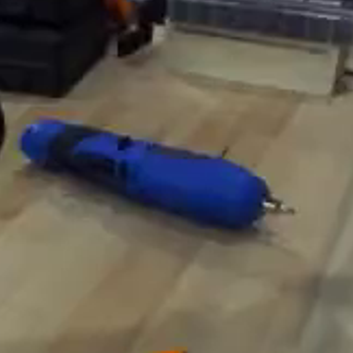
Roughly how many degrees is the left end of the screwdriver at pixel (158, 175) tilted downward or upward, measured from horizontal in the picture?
16° up.
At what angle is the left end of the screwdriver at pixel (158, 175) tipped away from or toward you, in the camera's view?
28° away.
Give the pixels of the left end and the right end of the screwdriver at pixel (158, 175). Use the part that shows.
(22, 135) and (290, 214)
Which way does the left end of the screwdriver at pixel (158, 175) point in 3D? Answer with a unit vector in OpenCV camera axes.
x=-0.87, y=-0.25, z=0.43
